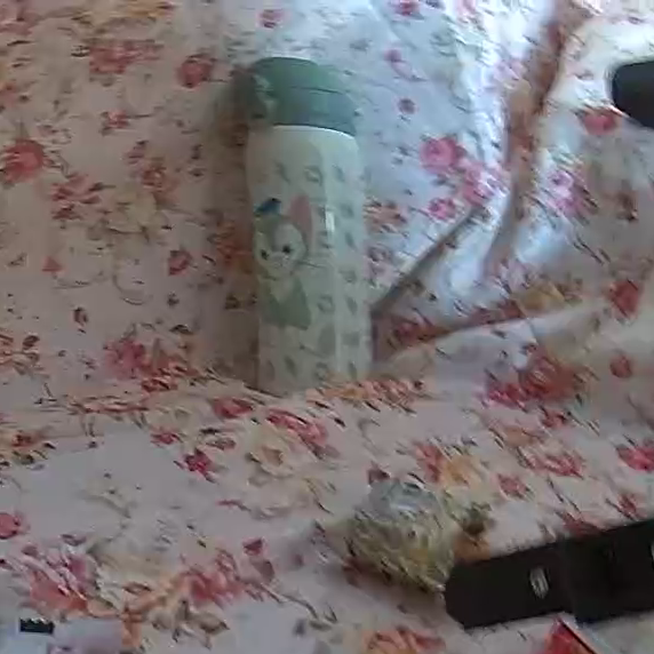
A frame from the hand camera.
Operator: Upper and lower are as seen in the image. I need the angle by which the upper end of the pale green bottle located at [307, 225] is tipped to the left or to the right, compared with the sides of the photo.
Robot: 6 deg left
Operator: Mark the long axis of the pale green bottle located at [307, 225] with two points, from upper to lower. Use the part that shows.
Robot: [283, 55] and [317, 398]
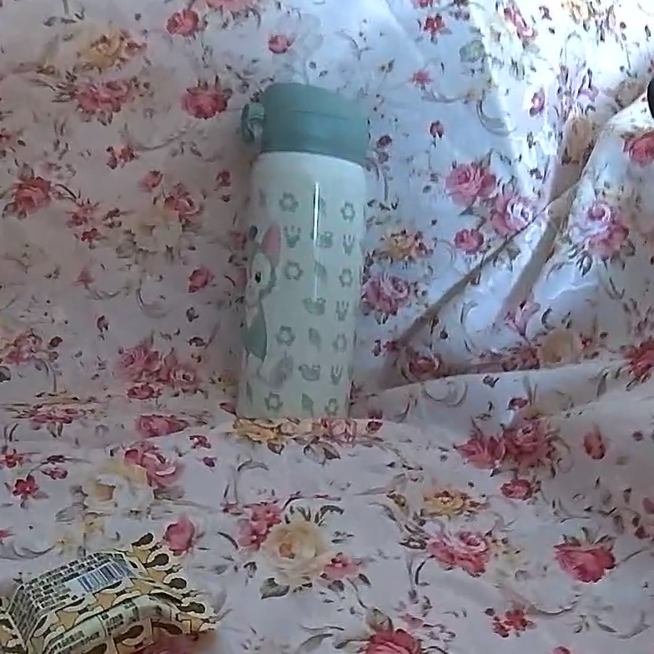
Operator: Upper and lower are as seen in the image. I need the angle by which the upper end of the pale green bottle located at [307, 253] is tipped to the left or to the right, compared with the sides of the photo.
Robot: 3 deg right
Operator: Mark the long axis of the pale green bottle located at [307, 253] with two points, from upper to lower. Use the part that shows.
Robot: [309, 83] and [292, 425]
